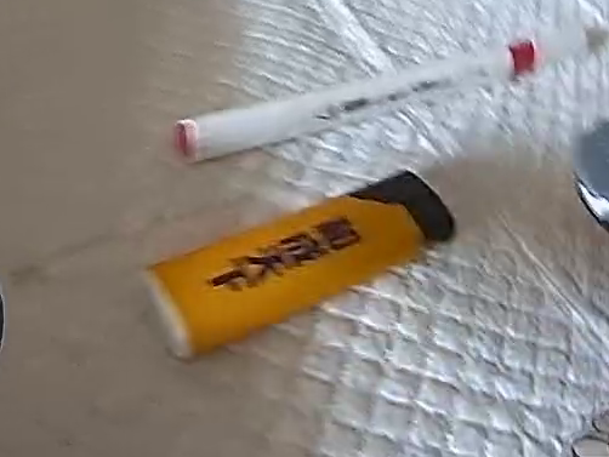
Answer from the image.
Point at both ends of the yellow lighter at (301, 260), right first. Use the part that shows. (442, 195) and (158, 321)
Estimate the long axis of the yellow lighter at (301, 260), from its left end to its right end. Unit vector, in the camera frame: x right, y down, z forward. (0.81, -0.35, 0.46)
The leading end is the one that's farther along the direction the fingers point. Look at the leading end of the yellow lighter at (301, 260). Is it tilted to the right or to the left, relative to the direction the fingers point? to the right
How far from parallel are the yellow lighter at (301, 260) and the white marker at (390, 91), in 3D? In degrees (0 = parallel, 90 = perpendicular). 4 deg
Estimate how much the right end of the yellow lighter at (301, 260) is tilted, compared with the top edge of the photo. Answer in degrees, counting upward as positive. 24
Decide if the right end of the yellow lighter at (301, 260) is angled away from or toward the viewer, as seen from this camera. away from the viewer
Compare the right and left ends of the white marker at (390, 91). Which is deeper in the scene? the right end
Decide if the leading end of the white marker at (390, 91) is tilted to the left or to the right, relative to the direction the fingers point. to the right
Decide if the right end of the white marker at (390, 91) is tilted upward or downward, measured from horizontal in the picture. upward
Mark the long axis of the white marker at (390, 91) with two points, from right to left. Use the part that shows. (603, 33) and (177, 147)
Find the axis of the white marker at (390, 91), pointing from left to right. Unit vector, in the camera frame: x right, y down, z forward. (0.85, -0.29, 0.45)
